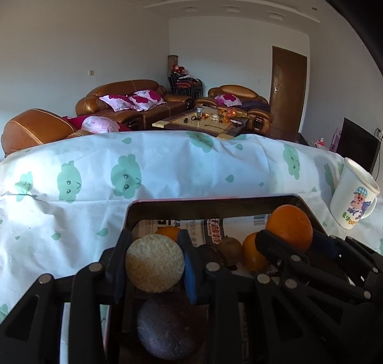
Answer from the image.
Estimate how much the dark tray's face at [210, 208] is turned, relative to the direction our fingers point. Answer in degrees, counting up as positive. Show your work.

Normal (right, down, forward): (0.16, 0.66, -0.74)
Fingers: (-0.22, -0.21, 0.95)
Result: -29

